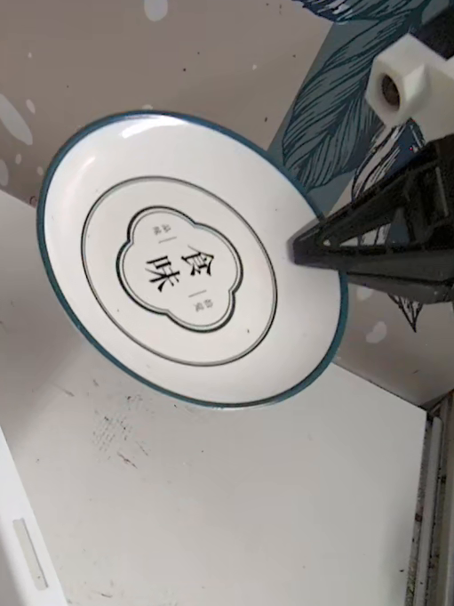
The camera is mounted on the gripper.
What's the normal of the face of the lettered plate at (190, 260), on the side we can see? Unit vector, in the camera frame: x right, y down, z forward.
x=0.57, y=-0.48, z=-0.66

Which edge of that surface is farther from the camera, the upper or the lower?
upper

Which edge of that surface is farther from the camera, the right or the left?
right

